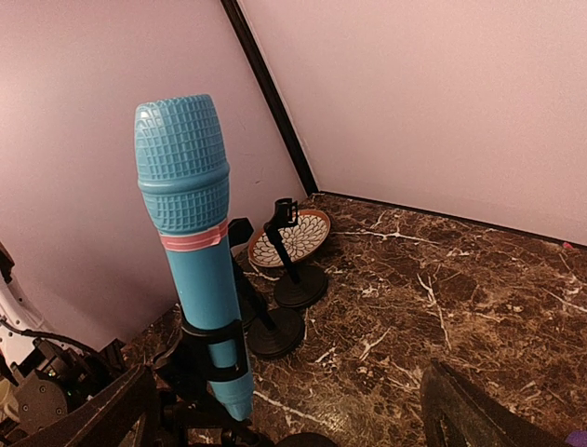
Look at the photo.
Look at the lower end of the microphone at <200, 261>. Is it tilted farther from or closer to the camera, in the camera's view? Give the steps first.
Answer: Ends: lower <243, 419>; upper <173, 98>
Axis, upper to lower (right, down, forward): (0.04, 0.90, 0.44)
Result: farther from the camera
